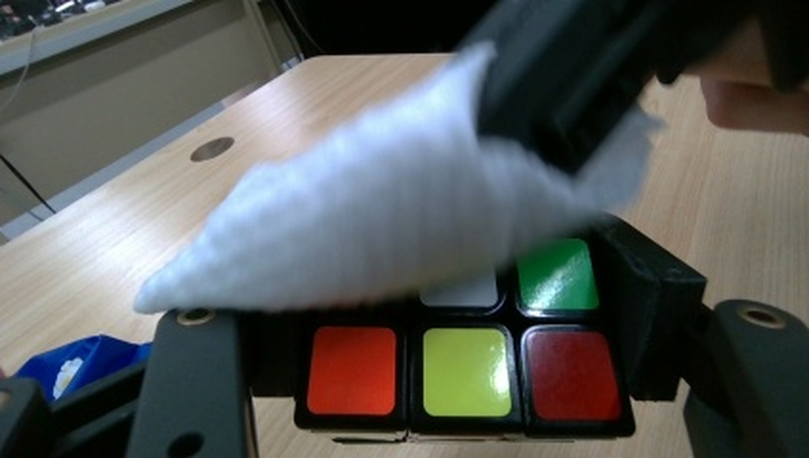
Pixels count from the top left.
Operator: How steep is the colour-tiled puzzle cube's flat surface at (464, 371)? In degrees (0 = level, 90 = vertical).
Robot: 26 deg
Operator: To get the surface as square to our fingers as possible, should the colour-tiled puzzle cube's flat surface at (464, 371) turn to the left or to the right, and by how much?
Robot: turn it right by 2 deg
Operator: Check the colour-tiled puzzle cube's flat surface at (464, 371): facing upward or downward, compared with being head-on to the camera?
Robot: up
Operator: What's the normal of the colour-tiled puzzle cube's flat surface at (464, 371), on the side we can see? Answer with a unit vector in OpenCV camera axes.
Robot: (-0.02, -0.46, -0.89)
